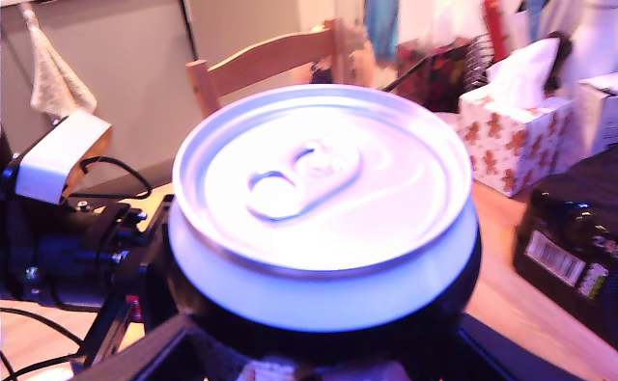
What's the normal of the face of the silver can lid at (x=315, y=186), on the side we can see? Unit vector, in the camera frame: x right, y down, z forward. (-0.03, -0.71, -0.70)
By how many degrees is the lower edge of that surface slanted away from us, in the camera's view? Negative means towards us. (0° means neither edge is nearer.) -46
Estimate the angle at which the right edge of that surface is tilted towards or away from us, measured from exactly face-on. 2 degrees towards us
